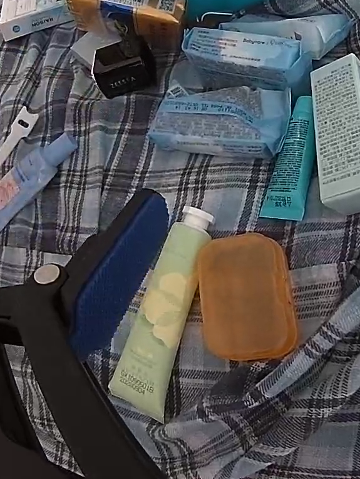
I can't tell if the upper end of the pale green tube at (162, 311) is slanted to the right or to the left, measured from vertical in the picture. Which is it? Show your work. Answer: Ends: upper (196, 208); lower (134, 413)
Result: To the right
